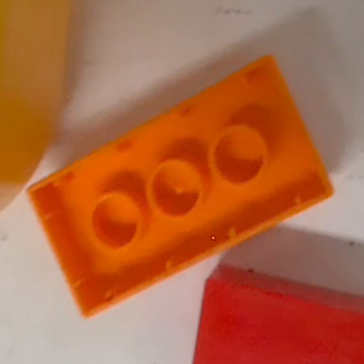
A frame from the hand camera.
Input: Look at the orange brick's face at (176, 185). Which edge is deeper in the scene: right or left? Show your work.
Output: Normal (right, down, forward): (-0.21, 0.06, -0.97)
Result: The left edge.
